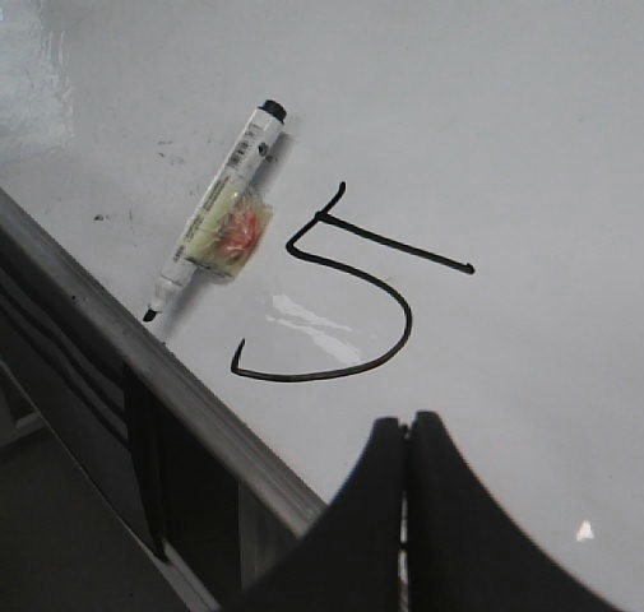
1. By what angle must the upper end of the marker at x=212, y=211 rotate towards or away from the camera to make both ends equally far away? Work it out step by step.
Ends: upper x=278, y=103; lower x=143, y=320
Axis, lower to upper (right, down, forward): [0.48, -0.87, 0.08]
Result: Turn it 8 degrees towards the camera
